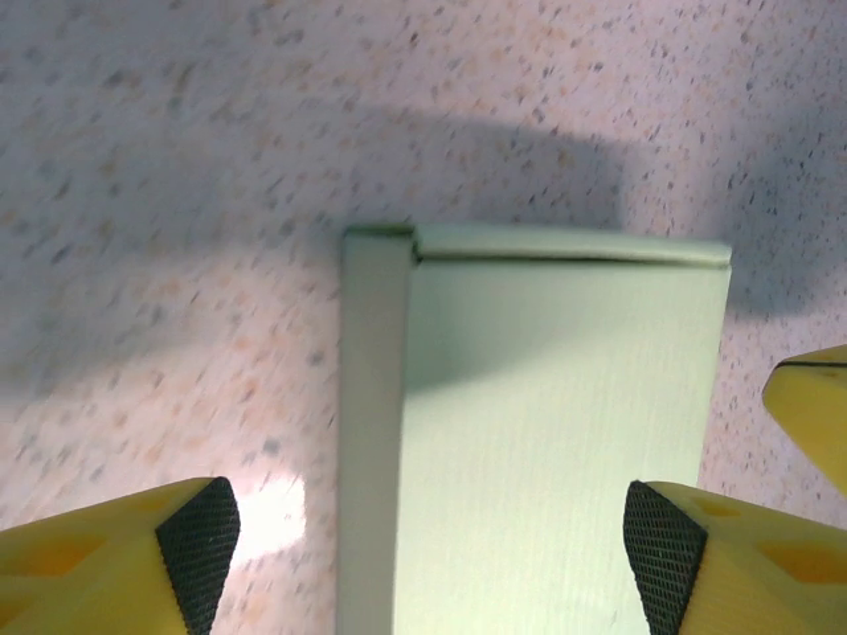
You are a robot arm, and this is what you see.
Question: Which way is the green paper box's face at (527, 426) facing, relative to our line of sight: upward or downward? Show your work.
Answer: Normal (right, down, forward): x=0.44, y=0.19, z=-0.88
Result: Down.

